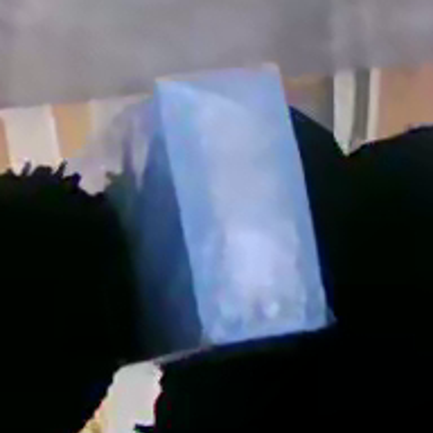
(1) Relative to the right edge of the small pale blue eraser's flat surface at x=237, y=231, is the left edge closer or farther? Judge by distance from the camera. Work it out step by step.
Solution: Normal (right, down, forward): (0.24, -0.26, -0.93)
Result: Closer.
